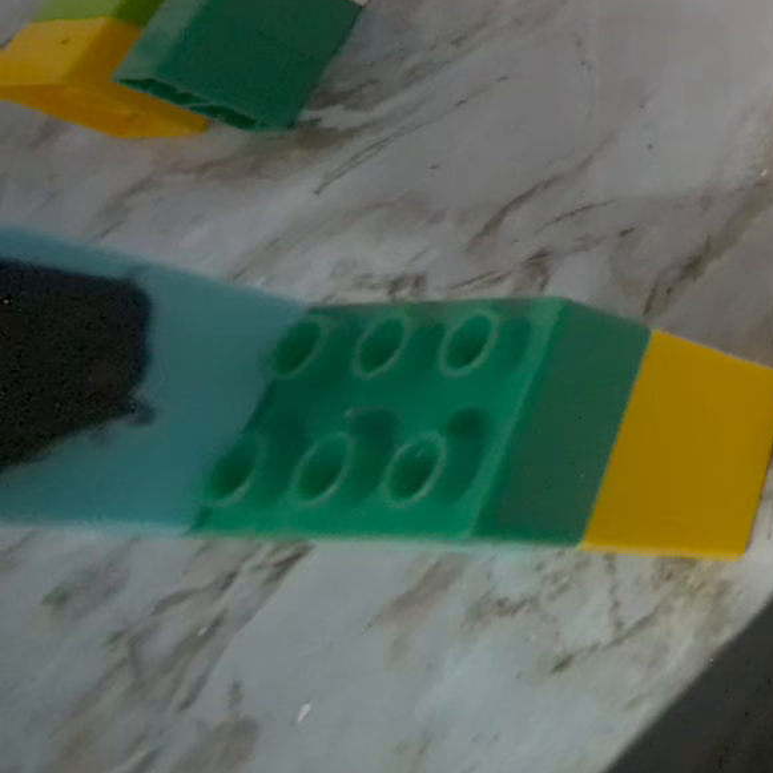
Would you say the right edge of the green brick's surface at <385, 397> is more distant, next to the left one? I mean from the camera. No
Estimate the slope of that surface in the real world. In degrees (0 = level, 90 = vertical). 8 degrees
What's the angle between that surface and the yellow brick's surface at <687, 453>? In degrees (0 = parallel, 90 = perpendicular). 86 degrees
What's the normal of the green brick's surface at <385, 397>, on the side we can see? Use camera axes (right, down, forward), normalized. [-0.75, -0.16, -0.64]
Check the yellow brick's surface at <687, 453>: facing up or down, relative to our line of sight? Down
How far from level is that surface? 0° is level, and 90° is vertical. 90 degrees
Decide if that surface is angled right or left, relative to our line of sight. Right
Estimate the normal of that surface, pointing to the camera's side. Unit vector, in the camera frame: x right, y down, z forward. [0.57, 0.13, -0.81]
